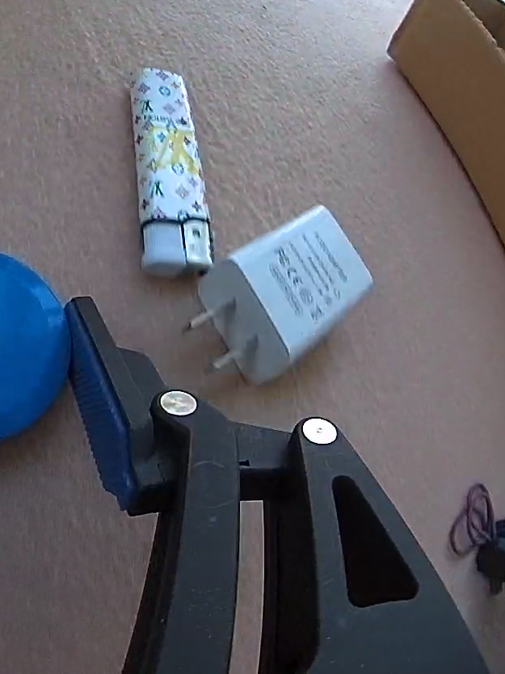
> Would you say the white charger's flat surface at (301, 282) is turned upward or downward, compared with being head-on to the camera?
Up.
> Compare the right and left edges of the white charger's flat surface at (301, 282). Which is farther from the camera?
Right.
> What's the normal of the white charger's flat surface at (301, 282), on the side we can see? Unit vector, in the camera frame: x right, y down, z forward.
(0.52, -0.31, -0.80)
